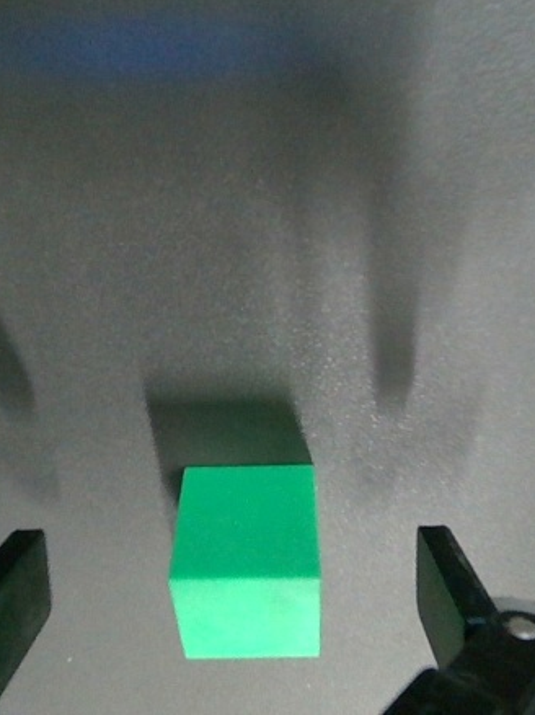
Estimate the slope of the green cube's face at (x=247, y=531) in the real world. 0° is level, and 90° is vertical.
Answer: 88°
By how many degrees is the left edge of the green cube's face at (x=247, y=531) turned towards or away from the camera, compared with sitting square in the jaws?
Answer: 1° away from the camera
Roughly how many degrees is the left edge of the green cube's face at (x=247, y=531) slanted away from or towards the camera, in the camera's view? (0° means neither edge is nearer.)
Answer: 4° away from the camera
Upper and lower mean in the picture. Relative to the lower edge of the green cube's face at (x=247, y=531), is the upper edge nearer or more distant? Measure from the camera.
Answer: more distant
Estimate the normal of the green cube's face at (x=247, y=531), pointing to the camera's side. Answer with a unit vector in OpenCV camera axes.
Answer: x=-0.03, y=-0.77, z=-0.64
